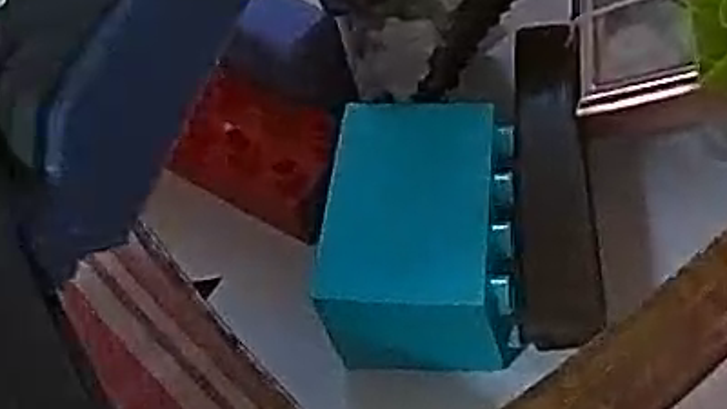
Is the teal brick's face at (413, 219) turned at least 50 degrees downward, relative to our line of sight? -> no
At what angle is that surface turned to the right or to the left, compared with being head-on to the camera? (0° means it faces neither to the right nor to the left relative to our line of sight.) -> to the left by 12 degrees
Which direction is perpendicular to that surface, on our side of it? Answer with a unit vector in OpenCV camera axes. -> [-0.20, -0.58, -0.79]
